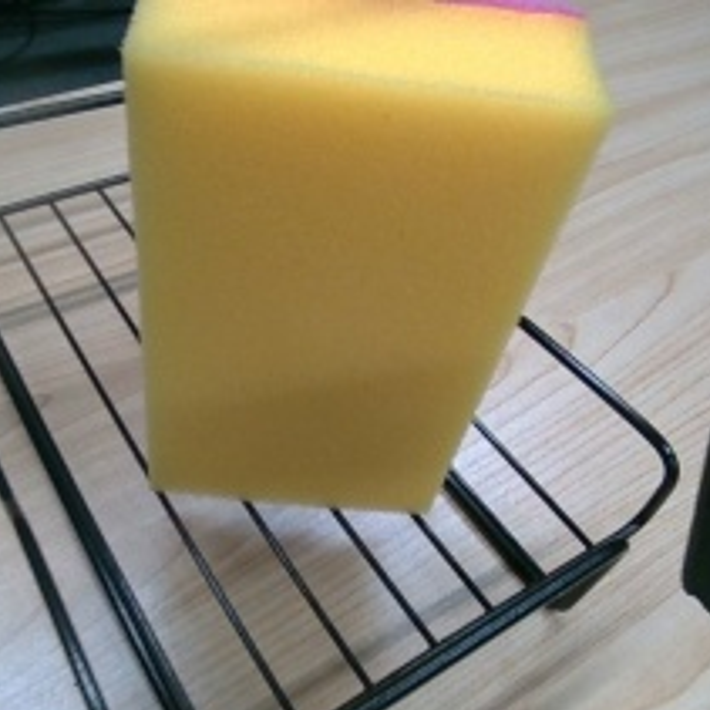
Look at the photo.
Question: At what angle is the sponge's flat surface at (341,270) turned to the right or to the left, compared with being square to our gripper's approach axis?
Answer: left by 3 degrees

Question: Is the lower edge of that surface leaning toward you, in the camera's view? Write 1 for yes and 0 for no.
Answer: 0

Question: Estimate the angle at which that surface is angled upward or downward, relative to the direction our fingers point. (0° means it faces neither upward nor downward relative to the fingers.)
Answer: down by 32 degrees

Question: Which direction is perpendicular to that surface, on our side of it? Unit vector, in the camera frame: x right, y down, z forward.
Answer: (0.04, 0.72, -0.69)

